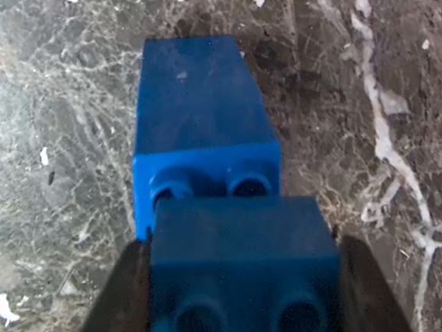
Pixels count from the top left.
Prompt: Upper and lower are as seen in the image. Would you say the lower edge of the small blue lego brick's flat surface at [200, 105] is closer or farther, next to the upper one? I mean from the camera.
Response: Closer

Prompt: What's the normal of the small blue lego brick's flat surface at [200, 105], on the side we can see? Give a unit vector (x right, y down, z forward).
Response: (-0.04, -0.86, -0.51)

